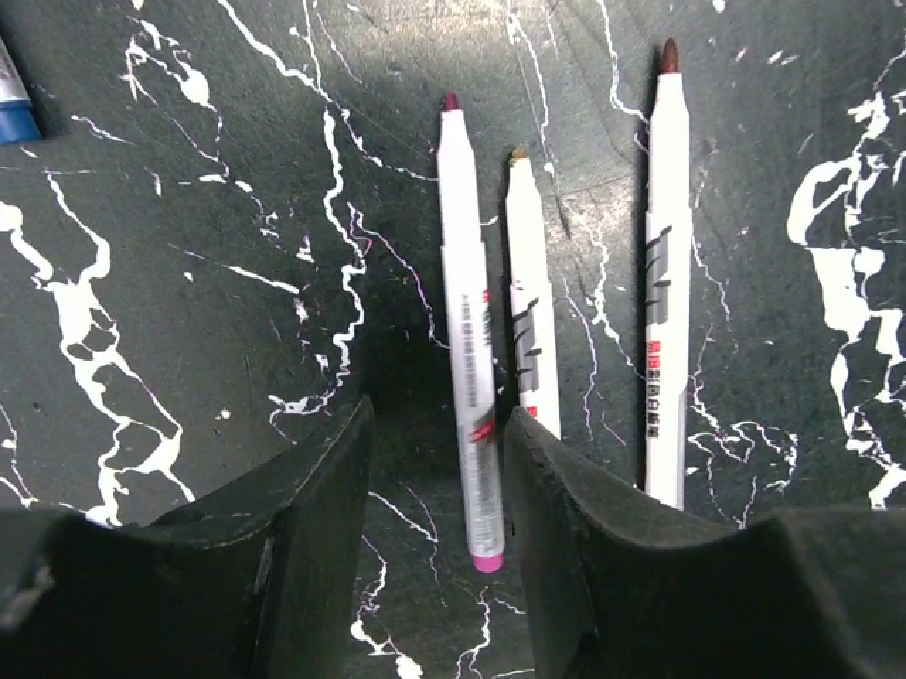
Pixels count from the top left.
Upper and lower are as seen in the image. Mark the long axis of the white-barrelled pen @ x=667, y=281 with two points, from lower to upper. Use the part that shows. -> x=663, y=506 and x=669, y=39
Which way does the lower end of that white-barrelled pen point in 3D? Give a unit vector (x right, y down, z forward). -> (0.13, 0.92, 0.36)
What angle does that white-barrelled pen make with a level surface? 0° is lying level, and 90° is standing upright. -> 2 degrees
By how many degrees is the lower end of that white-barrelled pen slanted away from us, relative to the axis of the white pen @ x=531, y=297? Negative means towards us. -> 2
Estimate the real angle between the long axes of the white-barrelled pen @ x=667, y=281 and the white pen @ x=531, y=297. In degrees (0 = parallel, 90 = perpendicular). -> 2 degrees
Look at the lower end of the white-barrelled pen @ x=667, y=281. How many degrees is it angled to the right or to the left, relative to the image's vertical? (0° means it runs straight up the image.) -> 1 degree to the left
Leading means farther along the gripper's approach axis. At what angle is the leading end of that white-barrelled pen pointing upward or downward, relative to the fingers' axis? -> 62 degrees upward
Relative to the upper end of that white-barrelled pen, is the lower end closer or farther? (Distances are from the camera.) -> farther
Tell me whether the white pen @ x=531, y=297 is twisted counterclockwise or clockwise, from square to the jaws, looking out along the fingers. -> counterclockwise
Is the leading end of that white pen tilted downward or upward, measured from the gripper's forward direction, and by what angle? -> 60 degrees upward
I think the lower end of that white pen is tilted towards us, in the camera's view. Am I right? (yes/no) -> no
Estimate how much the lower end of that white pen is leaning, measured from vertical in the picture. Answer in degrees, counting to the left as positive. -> -5
